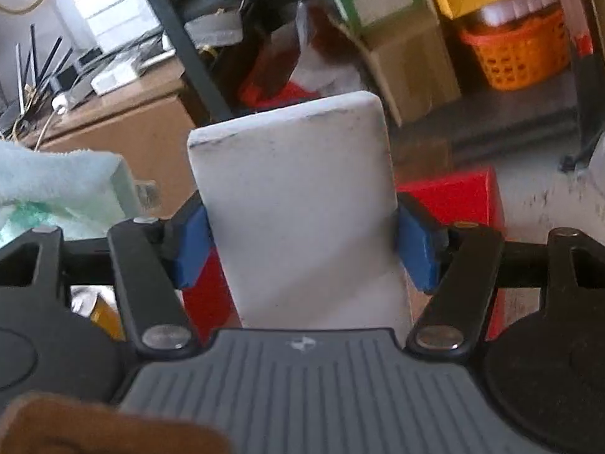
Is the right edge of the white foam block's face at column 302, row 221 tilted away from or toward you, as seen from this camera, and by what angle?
2° toward
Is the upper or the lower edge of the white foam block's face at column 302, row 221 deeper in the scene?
lower
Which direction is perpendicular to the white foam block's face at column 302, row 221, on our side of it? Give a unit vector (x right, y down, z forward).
[-0.04, 0.38, -0.92]
